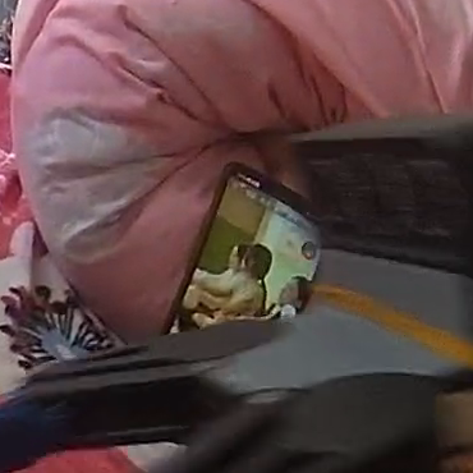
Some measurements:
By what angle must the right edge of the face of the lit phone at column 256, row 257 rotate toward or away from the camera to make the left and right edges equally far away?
Turn it 25° toward the camera
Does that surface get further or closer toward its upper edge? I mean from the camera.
Closer
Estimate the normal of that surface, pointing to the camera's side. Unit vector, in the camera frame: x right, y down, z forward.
[0.40, 0.22, -0.89]
